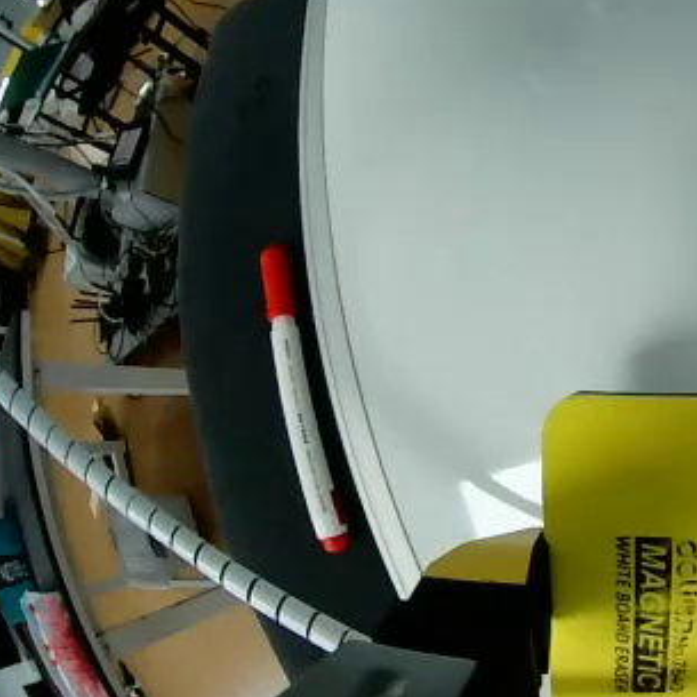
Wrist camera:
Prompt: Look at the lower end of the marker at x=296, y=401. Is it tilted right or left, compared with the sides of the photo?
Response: Right

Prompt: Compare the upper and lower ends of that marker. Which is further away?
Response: Upper

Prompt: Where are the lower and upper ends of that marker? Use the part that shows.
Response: x=339, y=552 and x=276, y=244

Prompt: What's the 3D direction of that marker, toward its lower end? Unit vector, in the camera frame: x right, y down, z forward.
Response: x=0.19, y=0.95, z=-0.23

